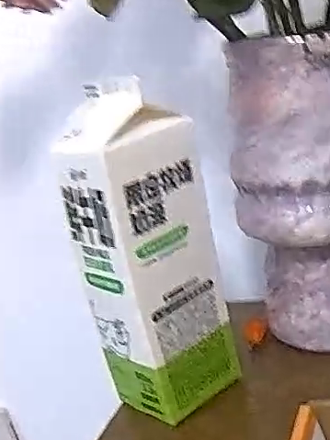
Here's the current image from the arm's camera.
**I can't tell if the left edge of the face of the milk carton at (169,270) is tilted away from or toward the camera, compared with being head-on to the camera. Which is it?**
toward

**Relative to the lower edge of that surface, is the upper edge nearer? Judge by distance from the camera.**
yep

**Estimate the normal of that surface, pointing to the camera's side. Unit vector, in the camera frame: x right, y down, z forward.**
x=0.58, y=0.11, z=-0.81

